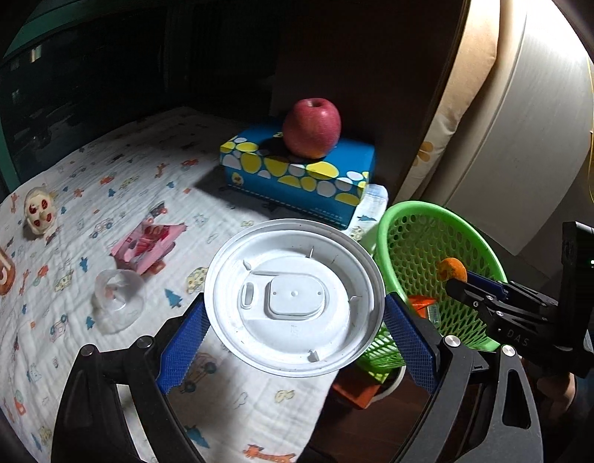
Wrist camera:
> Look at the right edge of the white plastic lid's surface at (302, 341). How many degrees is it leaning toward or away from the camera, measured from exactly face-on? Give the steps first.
Normal (right, down, forward): [0.09, -0.61, -0.79]
Result: Away from the camera by 6 degrees
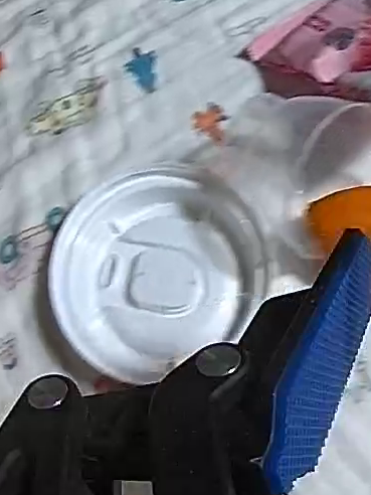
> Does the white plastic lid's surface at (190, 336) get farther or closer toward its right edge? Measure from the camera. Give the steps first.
Normal (right, down, forward): [-0.21, -0.39, -0.90]
Result: Closer
